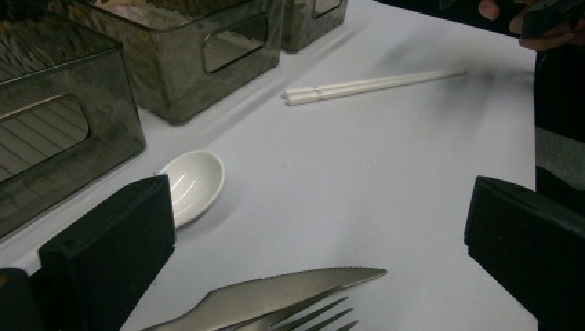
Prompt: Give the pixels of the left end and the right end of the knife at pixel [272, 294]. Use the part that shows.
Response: [146, 326] and [383, 265]

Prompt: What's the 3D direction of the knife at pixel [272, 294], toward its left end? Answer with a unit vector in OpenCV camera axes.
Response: (-0.95, 0.13, -0.29)

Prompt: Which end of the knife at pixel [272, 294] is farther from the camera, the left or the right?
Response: Right

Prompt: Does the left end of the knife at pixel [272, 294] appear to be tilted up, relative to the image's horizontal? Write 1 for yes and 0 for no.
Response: 0

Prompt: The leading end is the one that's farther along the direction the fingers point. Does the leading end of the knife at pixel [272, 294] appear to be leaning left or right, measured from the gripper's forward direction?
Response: Right

